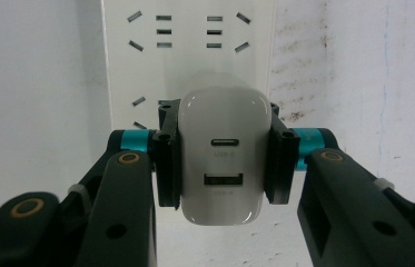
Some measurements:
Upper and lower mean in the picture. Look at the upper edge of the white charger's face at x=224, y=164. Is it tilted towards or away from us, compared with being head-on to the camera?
Towards us.
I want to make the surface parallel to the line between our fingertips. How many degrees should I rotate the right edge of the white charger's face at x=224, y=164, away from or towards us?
Turn it 3 degrees towards us.
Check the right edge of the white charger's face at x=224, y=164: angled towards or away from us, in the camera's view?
Away from us.
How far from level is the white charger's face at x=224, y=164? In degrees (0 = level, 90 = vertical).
2 degrees.
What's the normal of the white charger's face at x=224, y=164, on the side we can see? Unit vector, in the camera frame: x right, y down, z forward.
x=0.10, y=0.26, z=-0.96
